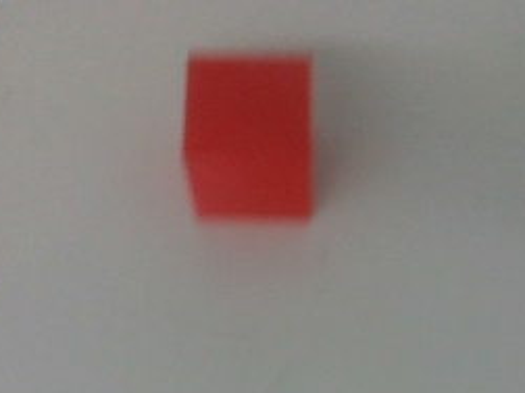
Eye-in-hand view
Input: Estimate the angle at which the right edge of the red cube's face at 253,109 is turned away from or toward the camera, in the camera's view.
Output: 4° toward the camera
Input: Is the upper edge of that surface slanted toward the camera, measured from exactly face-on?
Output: no
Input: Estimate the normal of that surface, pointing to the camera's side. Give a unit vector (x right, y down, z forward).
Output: x=-0.05, y=-0.48, z=-0.87
